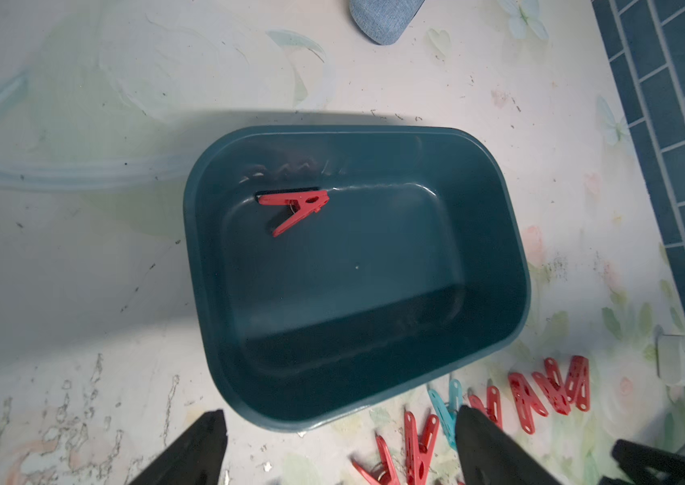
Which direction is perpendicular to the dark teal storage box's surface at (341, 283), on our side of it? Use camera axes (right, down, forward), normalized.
(0.36, -0.21, -0.91)
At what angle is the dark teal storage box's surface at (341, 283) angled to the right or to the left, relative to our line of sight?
To the right by 21 degrees.
